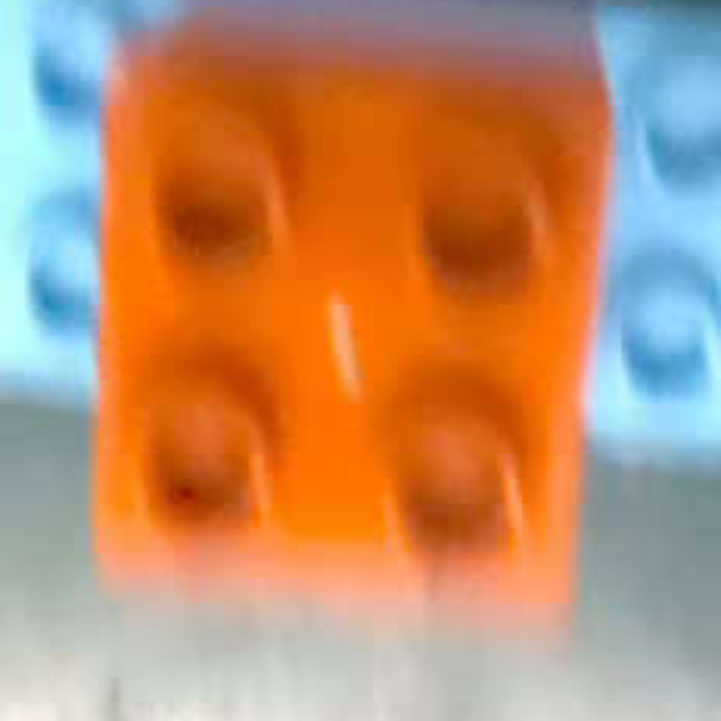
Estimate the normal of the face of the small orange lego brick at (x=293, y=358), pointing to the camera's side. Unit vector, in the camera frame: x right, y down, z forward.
(-0.04, 0.17, -0.98)
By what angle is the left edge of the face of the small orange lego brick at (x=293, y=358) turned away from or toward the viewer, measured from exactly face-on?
4 degrees away from the viewer
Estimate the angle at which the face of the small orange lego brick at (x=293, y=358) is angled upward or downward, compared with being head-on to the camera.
10 degrees downward
